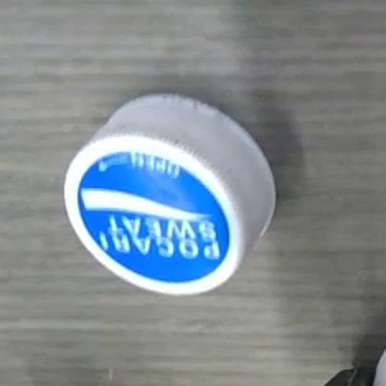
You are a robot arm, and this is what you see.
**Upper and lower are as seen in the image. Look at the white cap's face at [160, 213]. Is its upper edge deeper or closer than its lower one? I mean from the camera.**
closer

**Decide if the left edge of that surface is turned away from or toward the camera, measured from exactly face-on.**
away from the camera

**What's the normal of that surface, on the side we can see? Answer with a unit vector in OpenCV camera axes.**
(-0.36, 0.47, -0.81)

